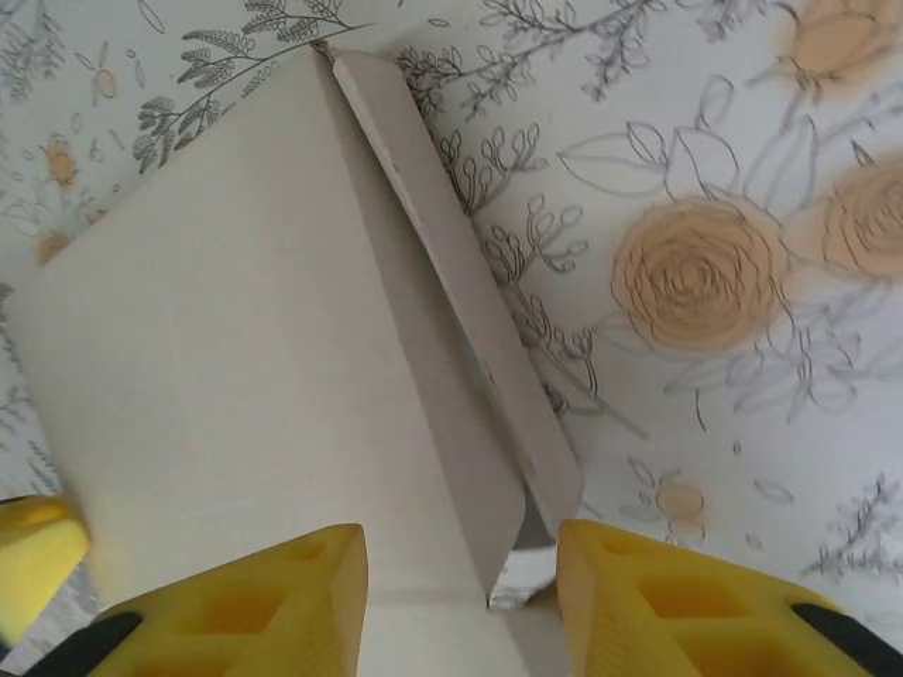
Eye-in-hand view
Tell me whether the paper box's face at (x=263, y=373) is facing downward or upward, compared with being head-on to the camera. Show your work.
Normal (right, down, forward): x=-0.51, y=0.17, z=-0.84
Result: downward
